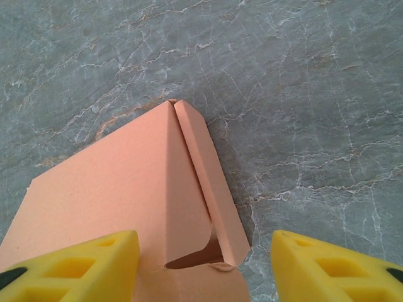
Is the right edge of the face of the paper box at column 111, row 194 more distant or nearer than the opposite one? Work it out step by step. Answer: Normal (right, down, forward): x=-0.53, y=-0.49, z=-0.69
Result: nearer
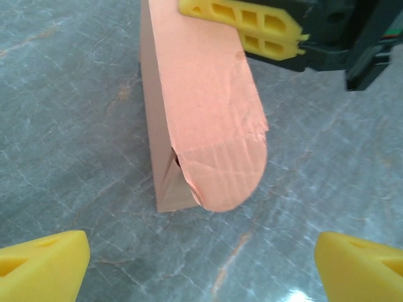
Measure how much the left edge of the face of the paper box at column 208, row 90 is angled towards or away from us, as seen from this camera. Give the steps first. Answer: Normal (right, down, forward): x=-0.12, y=-0.33, z=-0.94
Result: 6 deg away
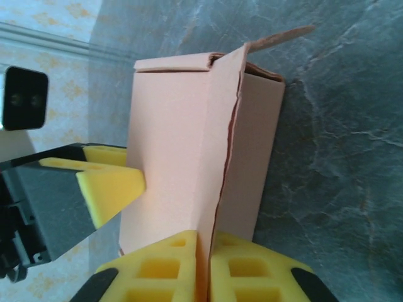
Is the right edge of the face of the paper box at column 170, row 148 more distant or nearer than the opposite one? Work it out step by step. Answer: Normal (right, down, forward): x=-0.83, y=-0.01, z=-0.56
Result: nearer
